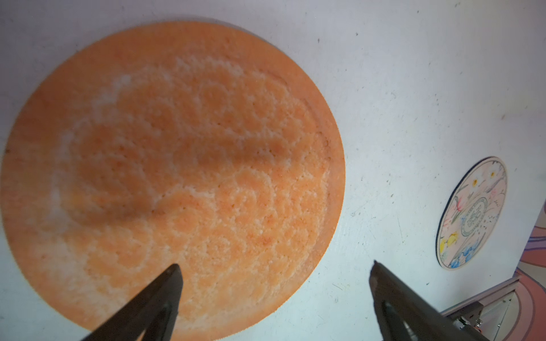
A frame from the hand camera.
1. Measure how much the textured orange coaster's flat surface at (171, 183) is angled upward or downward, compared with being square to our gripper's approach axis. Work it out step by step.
Normal (right, down, forward): x=0.38, y=0.26, z=-0.89
Fingers: x=0.00, y=-0.46, z=0.89
Result: 11 degrees up
